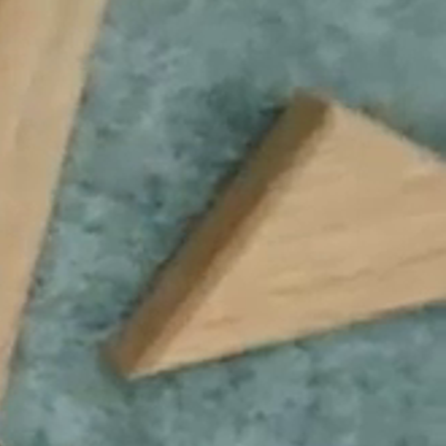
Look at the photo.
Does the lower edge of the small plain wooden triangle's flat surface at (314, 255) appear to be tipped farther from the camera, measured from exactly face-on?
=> Yes.
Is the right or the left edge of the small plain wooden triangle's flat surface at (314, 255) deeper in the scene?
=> Right.
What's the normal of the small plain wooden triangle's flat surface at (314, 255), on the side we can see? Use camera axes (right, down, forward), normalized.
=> x=0.35, y=0.35, z=-0.87
